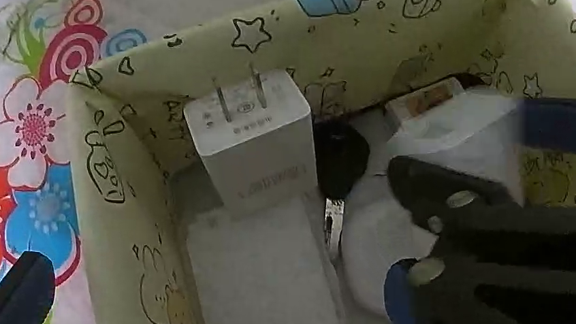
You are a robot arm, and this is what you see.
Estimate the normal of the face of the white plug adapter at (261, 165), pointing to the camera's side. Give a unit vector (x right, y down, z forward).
x=0.37, y=0.73, z=-0.58

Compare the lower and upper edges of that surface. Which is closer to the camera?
Upper

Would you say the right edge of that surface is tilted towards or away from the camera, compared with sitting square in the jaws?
Away

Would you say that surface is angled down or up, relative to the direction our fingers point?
Down

